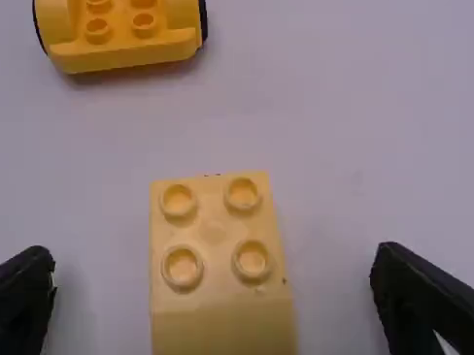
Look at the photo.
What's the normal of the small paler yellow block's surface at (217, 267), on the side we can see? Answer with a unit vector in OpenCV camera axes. x=0.04, y=-0.41, z=-0.91
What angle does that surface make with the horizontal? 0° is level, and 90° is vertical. 2°
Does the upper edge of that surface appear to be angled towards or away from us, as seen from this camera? away from us
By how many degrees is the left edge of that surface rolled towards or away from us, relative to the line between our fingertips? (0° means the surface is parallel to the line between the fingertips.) 0°
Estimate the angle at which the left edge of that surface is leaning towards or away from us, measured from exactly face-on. 0°
